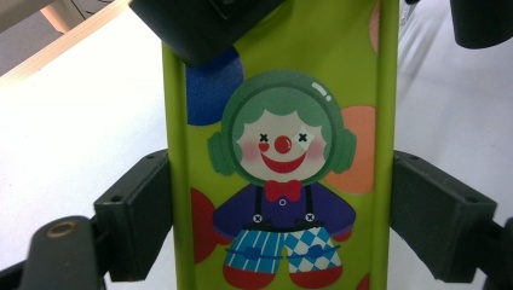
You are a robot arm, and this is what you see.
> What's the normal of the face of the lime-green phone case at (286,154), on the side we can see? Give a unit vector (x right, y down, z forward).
x=0.01, y=0.13, z=-0.99
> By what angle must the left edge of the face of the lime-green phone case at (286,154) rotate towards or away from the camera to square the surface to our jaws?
Turn it away from the camera by 1 degree
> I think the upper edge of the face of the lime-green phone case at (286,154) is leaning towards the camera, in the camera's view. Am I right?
Yes
